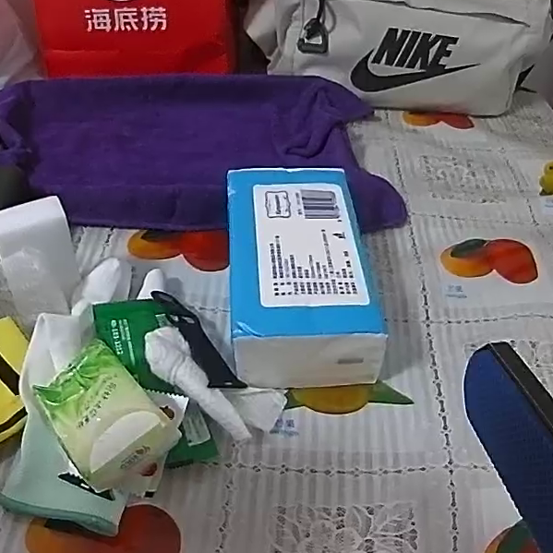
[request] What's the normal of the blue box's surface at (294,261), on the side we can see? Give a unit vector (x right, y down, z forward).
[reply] (0.04, -0.68, -0.73)
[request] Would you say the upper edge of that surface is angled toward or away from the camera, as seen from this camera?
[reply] Away.
